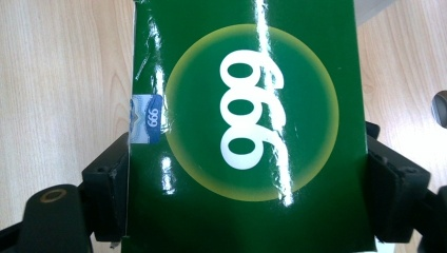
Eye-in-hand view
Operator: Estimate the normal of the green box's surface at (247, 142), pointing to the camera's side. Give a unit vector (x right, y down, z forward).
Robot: [0.02, -0.08, -1.00]
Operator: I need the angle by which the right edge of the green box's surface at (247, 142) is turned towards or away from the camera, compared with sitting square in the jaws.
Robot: 0 degrees.
